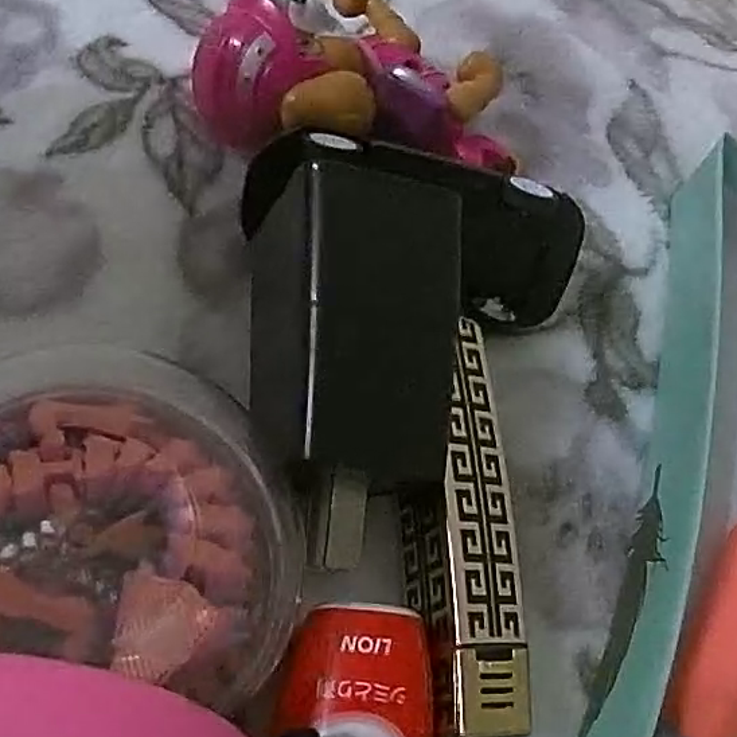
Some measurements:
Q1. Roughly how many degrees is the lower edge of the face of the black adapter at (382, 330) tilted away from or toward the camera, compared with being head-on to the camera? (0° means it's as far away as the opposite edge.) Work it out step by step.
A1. Normal (right, down, forward): (0.34, -0.19, -0.92)
Result: toward the camera by 15°

